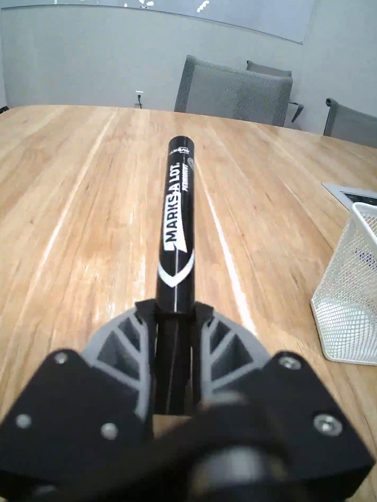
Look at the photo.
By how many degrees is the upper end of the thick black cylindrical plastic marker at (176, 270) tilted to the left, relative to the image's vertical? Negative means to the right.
-2
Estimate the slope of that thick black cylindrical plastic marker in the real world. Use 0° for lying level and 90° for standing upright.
19 deg
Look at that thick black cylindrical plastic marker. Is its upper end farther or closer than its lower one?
Farther
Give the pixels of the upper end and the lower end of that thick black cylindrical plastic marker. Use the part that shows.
(181, 136) and (171, 414)
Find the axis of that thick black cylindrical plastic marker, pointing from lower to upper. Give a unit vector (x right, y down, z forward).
x=0.01, y=-0.86, z=0.50
